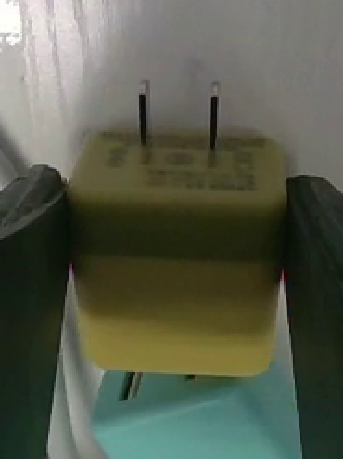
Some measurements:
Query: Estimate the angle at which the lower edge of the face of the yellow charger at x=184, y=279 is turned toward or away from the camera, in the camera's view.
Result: 40 deg away
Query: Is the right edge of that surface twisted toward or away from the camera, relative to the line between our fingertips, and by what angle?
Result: 3 deg toward
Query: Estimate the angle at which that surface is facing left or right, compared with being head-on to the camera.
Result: 5 deg left
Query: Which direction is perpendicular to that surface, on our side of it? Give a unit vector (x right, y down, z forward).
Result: (-0.08, 0.60, -0.80)
